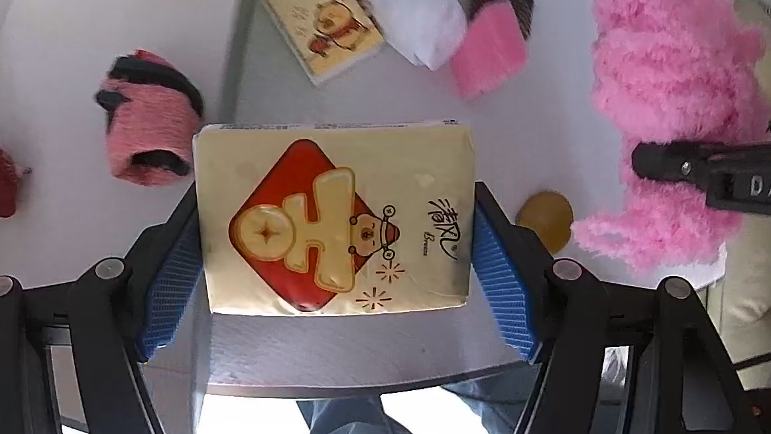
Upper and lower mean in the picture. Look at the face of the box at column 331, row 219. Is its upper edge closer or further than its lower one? Closer.
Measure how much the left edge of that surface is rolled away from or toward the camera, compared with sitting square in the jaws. 1 deg toward the camera.
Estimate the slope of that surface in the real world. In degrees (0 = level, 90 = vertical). 14 deg.
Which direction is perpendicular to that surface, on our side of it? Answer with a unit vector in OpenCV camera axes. x=0.14, y=0.20, z=-0.97
